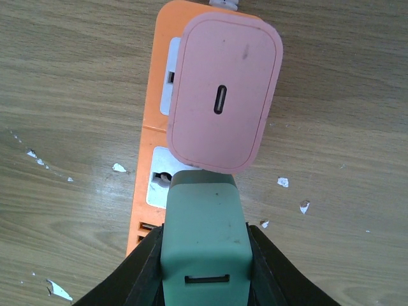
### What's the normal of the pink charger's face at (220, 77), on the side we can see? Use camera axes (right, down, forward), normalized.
(-0.04, 0.43, -0.90)

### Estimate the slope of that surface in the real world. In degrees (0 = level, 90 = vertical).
8°.

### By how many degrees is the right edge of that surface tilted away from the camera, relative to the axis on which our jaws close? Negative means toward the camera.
-2

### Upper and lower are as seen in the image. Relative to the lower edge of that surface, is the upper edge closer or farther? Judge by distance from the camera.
Closer.

